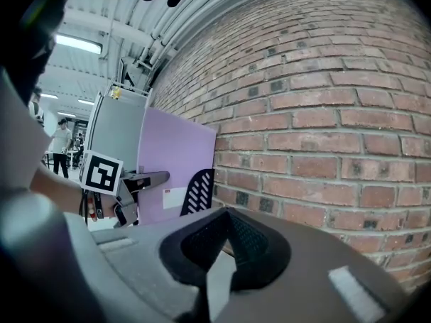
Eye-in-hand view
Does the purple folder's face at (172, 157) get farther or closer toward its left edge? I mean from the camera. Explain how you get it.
Normal (right, down, forward): [0.71, 0.12, -0.69]
Result: Closer
